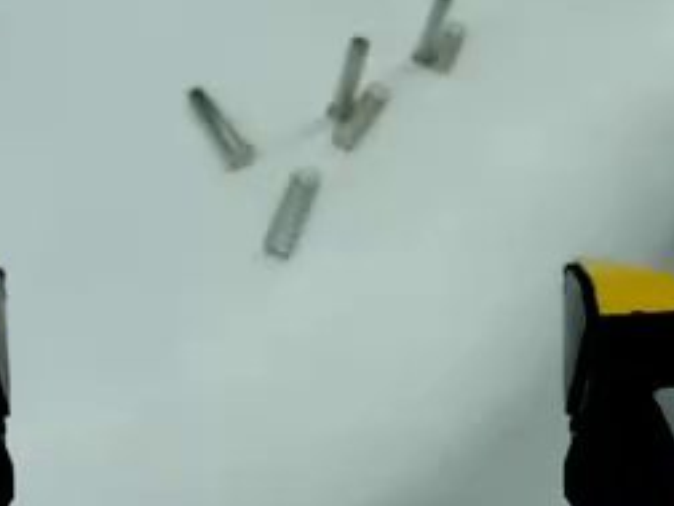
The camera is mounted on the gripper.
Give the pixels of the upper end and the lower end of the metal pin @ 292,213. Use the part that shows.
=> 309,169 and 274,257
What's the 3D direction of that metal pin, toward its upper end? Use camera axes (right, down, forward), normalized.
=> [0.25, -0.83, 0.49]
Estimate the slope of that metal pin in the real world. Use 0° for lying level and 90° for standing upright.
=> 2°.
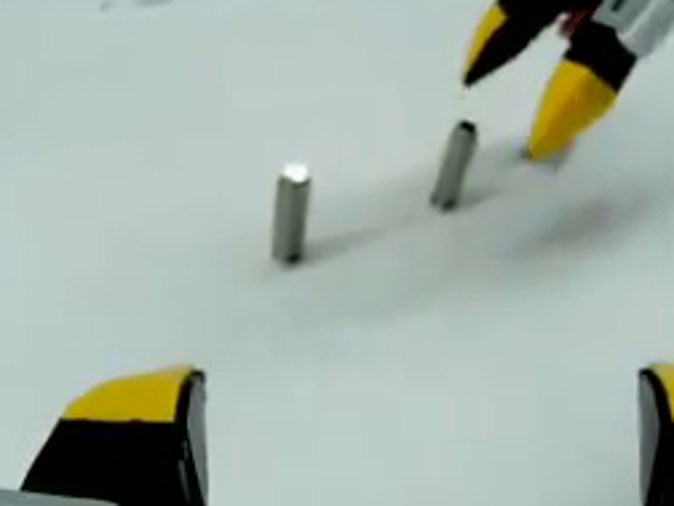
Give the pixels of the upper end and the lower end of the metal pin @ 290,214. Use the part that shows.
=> 295,164 and 287,264
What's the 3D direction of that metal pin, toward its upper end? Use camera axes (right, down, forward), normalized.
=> [0.11, -0.66, -0.74]
